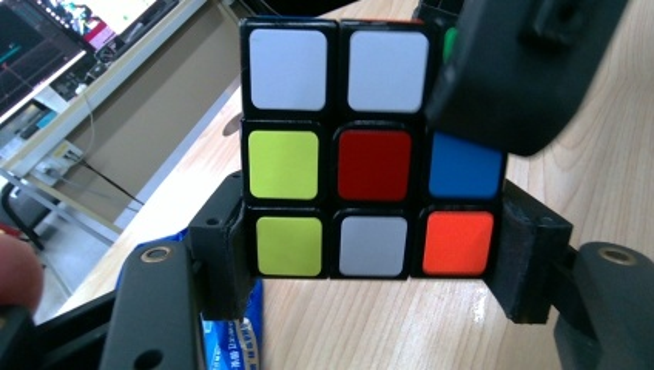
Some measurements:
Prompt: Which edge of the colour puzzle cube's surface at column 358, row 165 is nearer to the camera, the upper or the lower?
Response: upper

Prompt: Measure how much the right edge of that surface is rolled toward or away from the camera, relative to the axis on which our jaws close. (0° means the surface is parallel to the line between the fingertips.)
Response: 3° toward

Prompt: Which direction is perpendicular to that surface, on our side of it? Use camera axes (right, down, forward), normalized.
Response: [-0.05, 0.28, -0.96]

